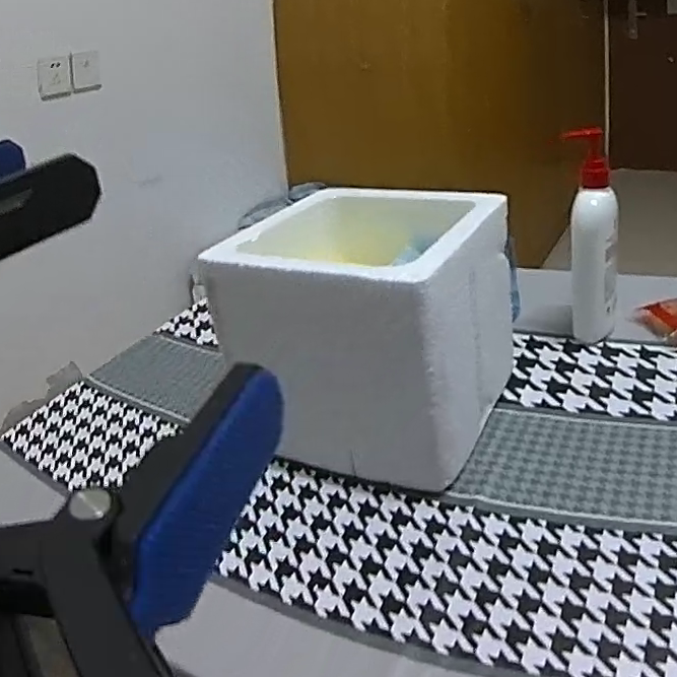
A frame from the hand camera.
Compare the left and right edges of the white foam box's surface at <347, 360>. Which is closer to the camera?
the right edge
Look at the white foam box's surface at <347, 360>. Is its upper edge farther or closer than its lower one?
closer
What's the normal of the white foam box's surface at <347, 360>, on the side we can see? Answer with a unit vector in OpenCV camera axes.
(-0.48, 0.47, -0.74)
